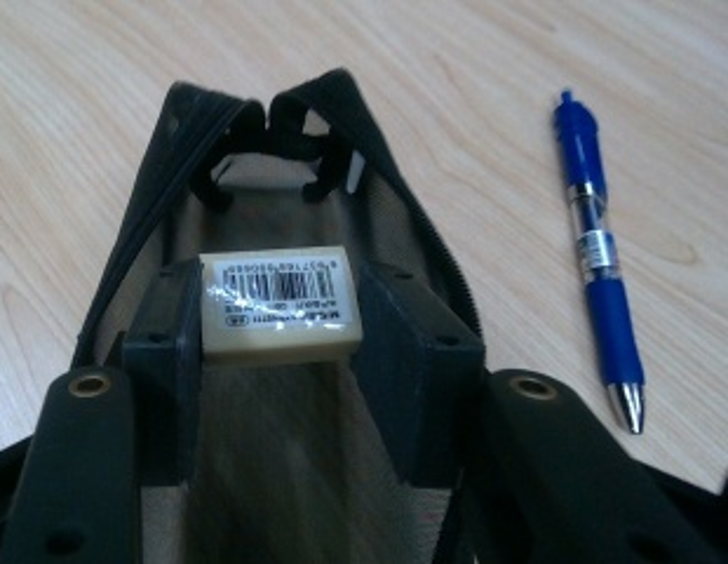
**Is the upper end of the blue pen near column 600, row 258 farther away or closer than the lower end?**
Farther away

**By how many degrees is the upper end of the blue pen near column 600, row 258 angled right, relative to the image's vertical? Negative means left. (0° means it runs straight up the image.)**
-10

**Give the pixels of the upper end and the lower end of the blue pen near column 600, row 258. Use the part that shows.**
column 570, row 91 and column 631, row 433

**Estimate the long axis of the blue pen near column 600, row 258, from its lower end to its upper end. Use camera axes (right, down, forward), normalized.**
x=0.03, y=-0.91, z=0.42

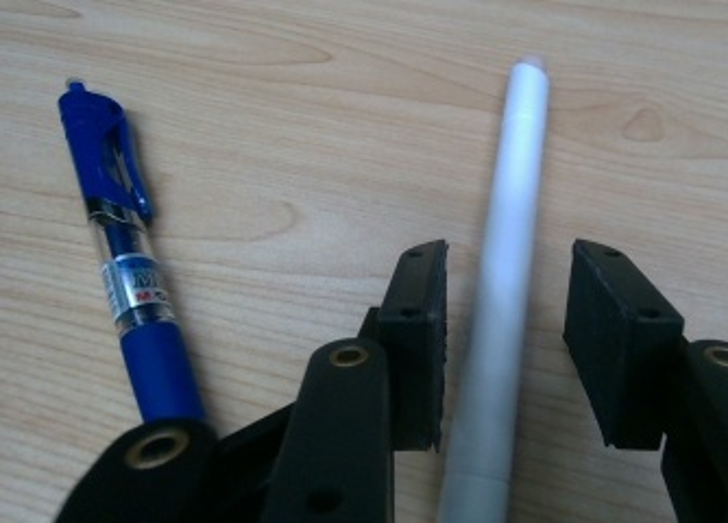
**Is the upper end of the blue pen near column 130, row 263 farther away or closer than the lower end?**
Farther away

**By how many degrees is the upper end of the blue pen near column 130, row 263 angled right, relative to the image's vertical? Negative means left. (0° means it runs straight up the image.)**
-14

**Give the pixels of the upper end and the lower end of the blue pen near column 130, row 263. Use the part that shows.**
column 83, row 81 and column 173, row 430

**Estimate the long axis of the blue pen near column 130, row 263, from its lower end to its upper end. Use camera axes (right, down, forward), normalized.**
x=-0.40, y=-0.76, z=0.51

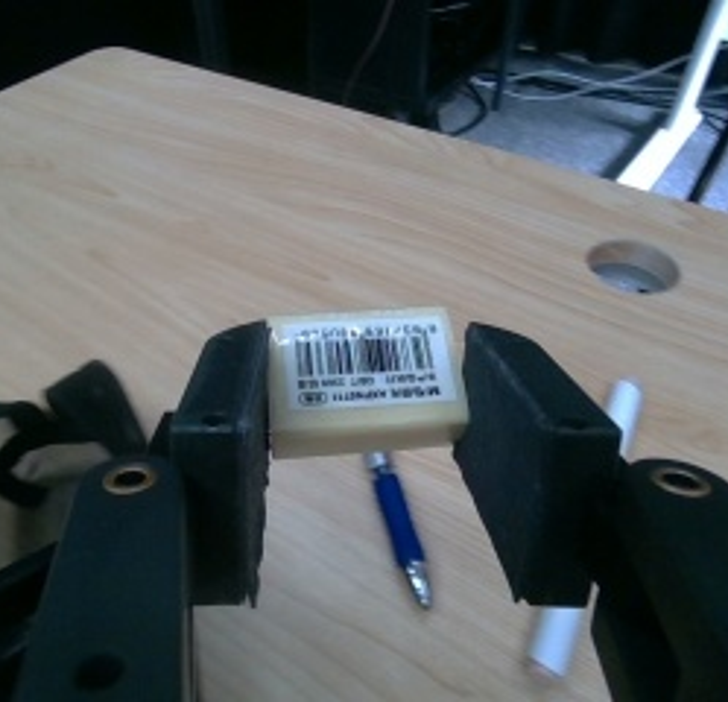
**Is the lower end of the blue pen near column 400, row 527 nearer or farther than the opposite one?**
Nearer

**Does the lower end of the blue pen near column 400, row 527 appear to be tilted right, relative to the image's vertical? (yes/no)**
Yes

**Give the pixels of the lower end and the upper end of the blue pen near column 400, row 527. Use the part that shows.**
column 427, row 608 and column 376, row 452

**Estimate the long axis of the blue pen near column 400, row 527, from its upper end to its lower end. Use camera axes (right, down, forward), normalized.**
x=0.25, y=0.71, z=-0.65

